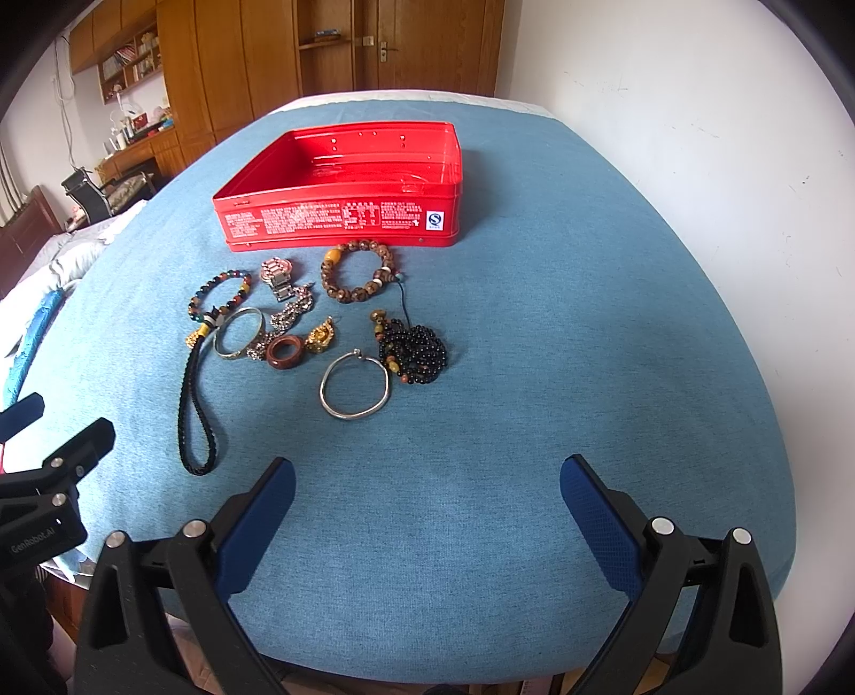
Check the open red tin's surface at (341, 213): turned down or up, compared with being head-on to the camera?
Down.

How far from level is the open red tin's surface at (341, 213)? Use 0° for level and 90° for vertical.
90 degrees.

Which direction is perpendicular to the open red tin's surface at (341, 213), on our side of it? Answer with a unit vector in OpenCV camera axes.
(-0.02, 0.79, -0.61)

